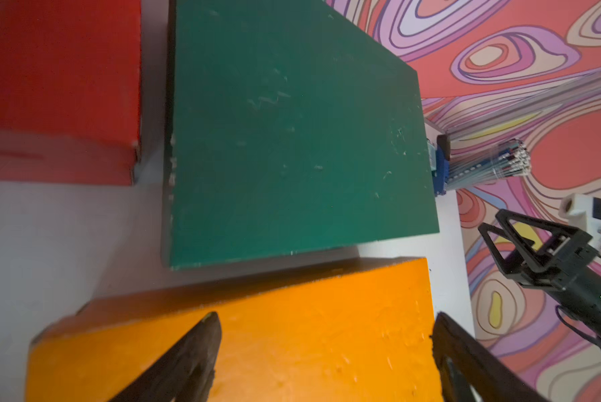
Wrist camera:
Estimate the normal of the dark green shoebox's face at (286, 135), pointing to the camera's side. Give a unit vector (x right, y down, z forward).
x=0.55, y=-0.15, z=-0.82
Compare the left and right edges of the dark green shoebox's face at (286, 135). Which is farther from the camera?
Right
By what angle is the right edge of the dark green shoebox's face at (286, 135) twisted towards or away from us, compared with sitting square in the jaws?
39 degrees away
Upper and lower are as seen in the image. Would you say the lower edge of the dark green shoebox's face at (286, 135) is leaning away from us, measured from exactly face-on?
Nope
